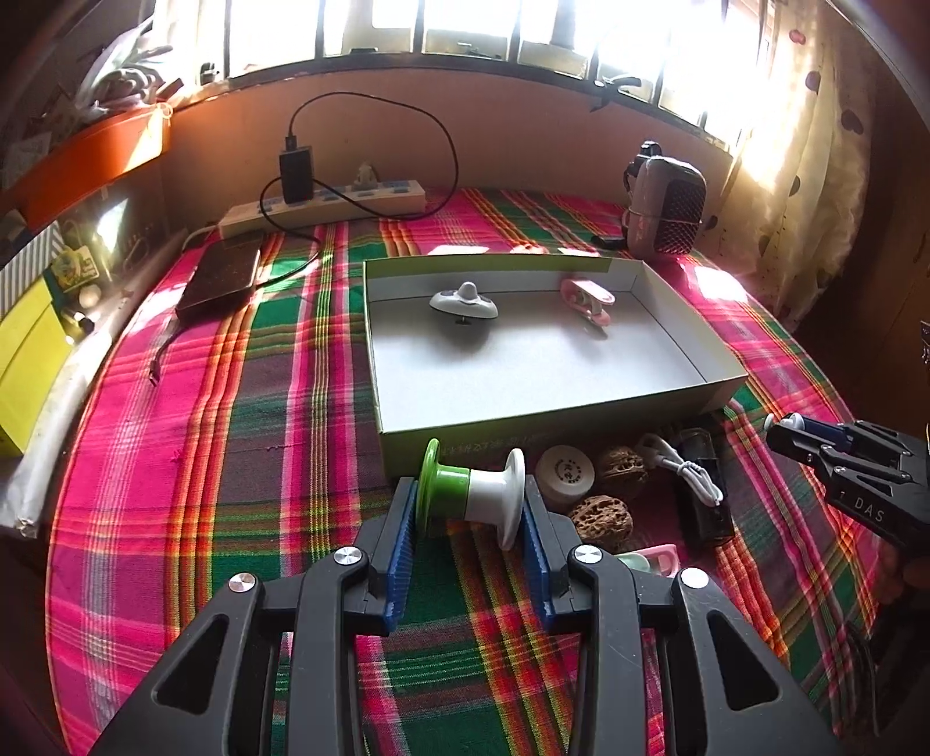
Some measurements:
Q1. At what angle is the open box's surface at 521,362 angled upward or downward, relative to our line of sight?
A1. 47° up

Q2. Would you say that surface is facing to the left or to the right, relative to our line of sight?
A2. Right

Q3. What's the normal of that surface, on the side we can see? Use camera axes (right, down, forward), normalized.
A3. (0.10, -0.68, -0.72)

